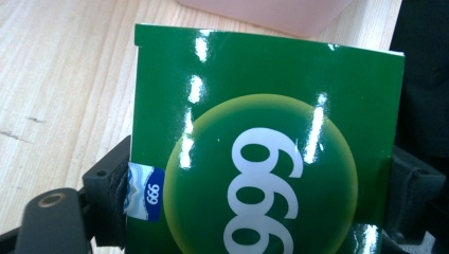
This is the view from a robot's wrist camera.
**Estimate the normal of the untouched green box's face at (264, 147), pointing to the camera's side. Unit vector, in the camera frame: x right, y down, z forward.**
x=-0.01, y=0.06, z=-1.00

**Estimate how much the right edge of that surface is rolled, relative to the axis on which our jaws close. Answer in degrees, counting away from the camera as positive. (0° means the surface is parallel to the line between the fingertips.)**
-1

